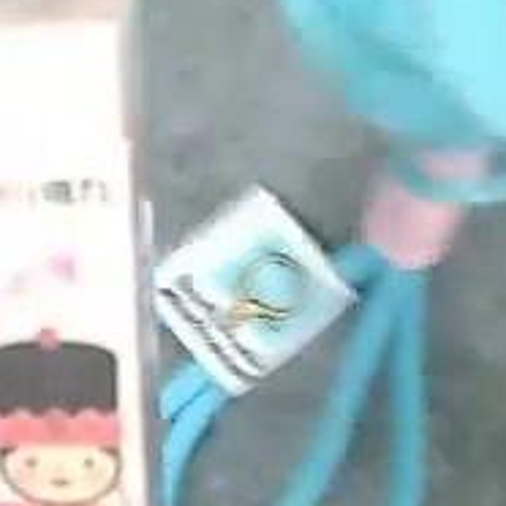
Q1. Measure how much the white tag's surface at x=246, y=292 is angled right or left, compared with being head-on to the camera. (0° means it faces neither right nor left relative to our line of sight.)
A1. Right by 11 degrees

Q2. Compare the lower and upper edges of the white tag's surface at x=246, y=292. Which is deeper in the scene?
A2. Lower

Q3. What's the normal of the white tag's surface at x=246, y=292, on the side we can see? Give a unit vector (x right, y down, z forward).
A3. (0.19, 0.22, -0.96)

